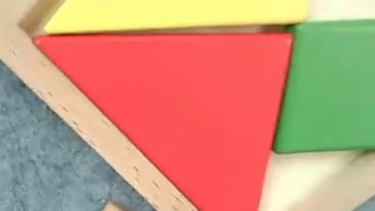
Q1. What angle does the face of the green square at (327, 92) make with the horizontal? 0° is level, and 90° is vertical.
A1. 1°

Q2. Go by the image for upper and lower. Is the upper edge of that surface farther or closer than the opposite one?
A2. Closer

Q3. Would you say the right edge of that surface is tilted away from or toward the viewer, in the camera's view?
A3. Away

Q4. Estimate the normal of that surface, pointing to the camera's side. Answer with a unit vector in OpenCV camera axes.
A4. (0.24, 0.17, -0.95)

